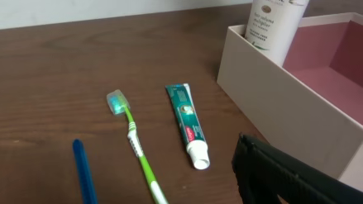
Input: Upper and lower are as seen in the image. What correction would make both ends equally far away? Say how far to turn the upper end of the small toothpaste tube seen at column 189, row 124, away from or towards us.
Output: turn it towards us by 44°
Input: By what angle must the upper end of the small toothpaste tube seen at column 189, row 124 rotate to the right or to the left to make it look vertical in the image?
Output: turn it right by 17°
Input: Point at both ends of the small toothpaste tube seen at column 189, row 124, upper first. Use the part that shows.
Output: column 176, row 82 and column 203, row 169
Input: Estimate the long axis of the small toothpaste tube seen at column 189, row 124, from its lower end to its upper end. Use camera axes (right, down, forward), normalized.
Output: x=-0.18, y=-0.66, z=0.73
